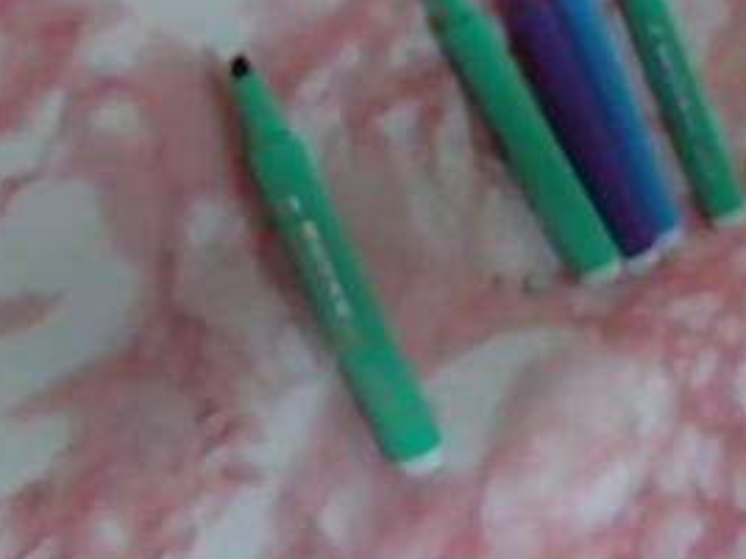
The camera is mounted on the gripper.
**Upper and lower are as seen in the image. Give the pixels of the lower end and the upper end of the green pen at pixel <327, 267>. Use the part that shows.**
<425, 473> and <237, 57>

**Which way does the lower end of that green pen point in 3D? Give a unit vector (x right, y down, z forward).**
x=0.41, y=0.91, z=0.10

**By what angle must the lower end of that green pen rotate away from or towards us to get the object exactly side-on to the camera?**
Turn it towards us by 5 degrees

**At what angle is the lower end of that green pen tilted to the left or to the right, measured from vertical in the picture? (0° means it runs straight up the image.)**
To the right by 24 degrees

